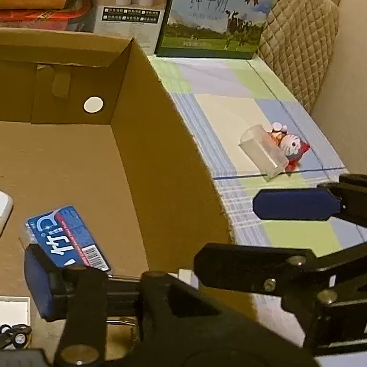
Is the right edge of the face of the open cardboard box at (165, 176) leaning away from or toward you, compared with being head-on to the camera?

toward

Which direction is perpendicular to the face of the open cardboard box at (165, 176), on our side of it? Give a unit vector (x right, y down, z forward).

(-0.86, -0.01, -0.50)

